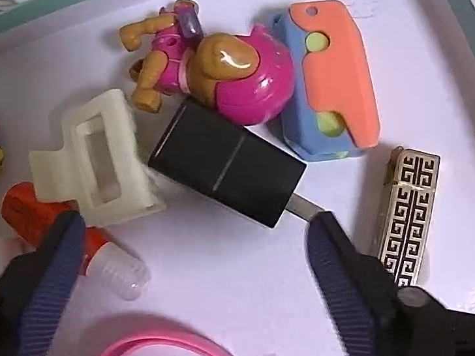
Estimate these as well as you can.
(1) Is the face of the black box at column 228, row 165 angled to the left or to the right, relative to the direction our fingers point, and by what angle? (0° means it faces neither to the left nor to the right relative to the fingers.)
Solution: 4 deg left
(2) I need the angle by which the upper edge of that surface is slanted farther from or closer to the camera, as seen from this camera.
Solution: 7 deg farther
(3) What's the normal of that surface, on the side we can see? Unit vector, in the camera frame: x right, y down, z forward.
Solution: (0.06, -0.09, -0.99)
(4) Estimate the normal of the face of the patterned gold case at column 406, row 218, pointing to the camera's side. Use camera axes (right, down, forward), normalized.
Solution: (-0.06, -0.14, -0.99)
